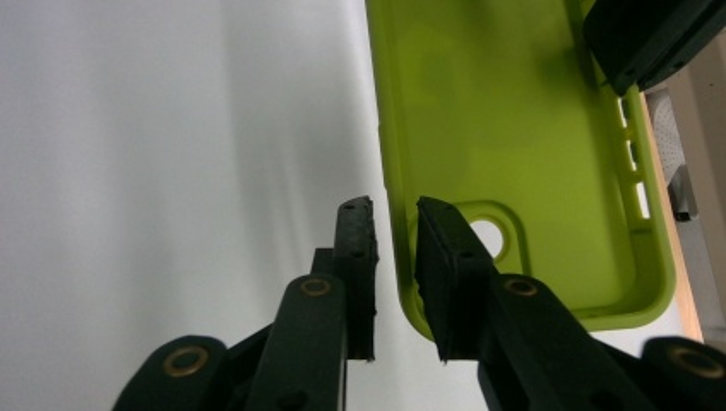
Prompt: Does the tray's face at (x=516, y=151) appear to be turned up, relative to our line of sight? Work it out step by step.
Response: Normal (right, down, forward): [-0.05, -0.12, -0.99]
Result: Yes

